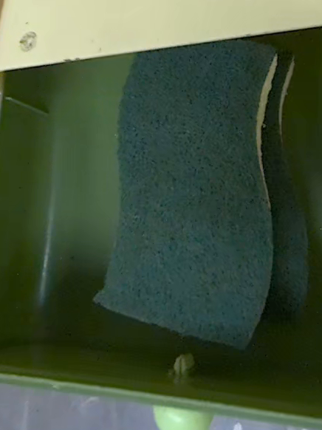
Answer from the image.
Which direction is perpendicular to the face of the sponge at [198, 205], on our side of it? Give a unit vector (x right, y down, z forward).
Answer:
[-0.35, -0.13, -0.93]
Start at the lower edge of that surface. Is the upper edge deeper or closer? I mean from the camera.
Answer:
deeper
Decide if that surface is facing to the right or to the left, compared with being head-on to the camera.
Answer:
left
